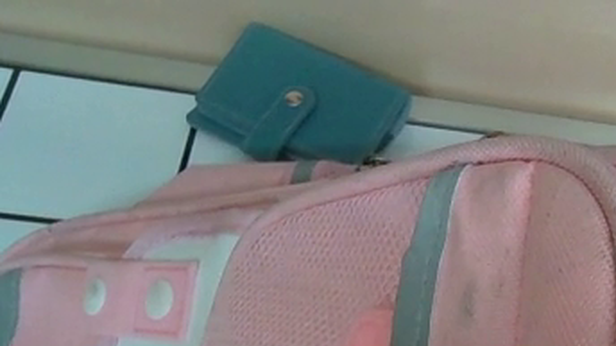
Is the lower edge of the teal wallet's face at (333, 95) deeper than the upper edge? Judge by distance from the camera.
No
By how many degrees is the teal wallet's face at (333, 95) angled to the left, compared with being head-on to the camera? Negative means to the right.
8
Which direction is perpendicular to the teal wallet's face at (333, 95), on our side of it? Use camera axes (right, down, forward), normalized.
(-0.15, -0.55, -0.82)
